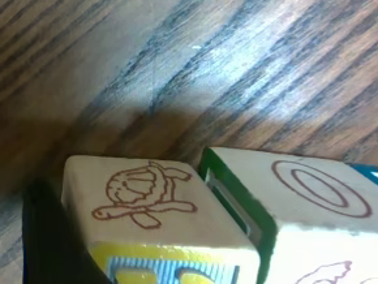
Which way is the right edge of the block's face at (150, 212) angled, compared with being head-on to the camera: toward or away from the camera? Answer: Away from the camera
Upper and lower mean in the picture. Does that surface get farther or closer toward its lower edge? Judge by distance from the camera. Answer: Closer
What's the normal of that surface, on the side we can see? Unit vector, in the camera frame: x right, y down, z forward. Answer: (0.19, -0.89, -0.41)
